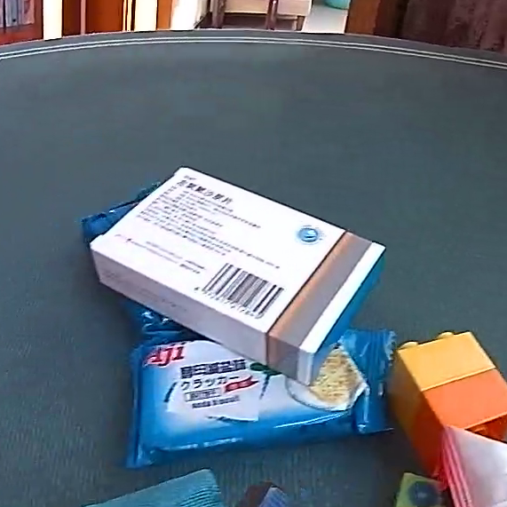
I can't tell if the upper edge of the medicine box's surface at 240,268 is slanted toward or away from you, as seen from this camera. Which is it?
Away
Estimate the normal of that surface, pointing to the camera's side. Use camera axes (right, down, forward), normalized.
(0.02, -0.73, -0.68)
